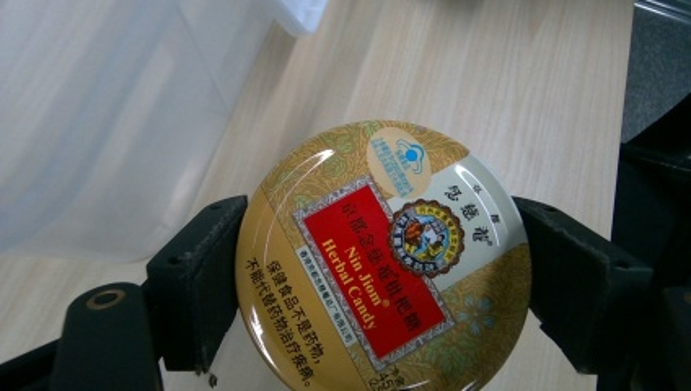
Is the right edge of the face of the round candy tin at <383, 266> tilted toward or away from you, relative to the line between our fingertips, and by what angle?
0°
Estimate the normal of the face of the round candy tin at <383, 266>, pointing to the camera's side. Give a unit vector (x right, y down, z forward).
(0.00, -0.13, -0.99)
